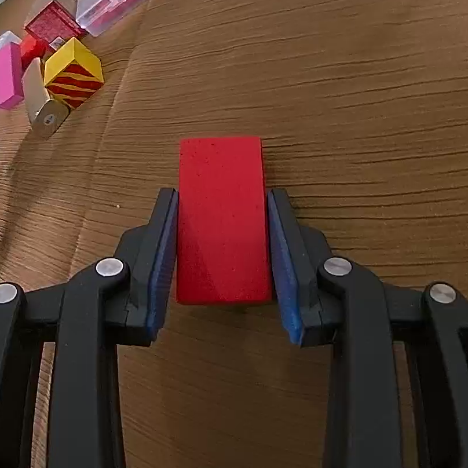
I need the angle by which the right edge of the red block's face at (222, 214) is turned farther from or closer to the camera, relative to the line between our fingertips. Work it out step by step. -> Normal (right, down, forward): x=-0.04, y=-0.16, z=-0.99
Line between the fingertips: x=1.00, y=0.00, z=0.02
Result: Closer by 4°
